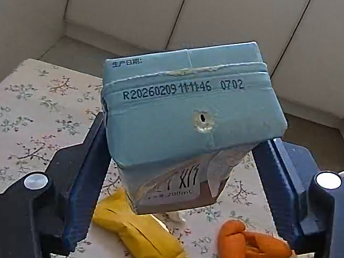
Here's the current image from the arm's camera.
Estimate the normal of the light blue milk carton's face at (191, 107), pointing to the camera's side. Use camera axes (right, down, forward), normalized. x=0.05, y=-0.31, z=-0.95
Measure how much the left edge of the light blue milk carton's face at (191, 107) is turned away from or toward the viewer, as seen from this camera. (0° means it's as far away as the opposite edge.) Toward by 6°.
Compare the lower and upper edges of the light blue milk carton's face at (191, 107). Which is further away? Upper.
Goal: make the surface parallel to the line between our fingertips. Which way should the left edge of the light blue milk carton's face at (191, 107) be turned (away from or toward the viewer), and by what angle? Turn it away from the viewer by 4°.
